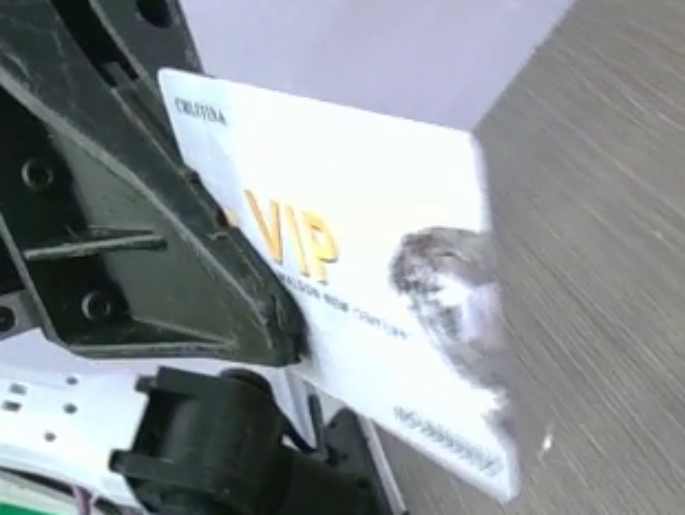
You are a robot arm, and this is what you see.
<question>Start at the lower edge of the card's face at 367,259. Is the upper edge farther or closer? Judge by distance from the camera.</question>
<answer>closer</answer>
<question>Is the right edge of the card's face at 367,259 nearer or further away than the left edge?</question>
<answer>nearer</answer>
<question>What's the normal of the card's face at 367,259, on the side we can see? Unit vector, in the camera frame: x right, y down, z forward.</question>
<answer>[-0.81, 0.34, -0.48]</answer>
